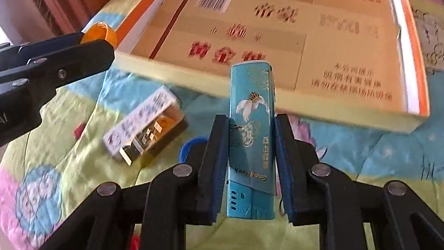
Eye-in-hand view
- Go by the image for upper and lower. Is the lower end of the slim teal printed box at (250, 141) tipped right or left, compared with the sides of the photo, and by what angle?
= 2° right
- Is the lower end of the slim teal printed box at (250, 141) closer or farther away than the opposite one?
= Closer
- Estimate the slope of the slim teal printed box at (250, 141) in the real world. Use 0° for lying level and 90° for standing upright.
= 11°
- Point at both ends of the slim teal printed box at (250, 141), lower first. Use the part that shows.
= (252, 220) and (248, 61)
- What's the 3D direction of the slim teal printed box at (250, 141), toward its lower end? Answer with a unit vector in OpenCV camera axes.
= (-0.02, 0.97, -0.24)
